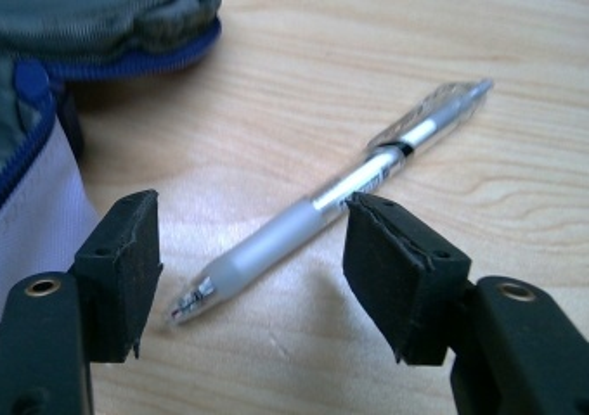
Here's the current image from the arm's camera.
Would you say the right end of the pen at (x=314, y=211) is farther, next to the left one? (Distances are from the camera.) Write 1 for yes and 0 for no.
1
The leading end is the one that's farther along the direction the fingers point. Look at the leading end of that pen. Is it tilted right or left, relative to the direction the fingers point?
Right
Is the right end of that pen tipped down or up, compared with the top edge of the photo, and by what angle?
Up by 37°
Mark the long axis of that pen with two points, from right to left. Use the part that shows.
(x=490, y=79) and (x=168, y=320)
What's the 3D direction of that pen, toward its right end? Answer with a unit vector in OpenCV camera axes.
(0.72, -0.53, 0.45)
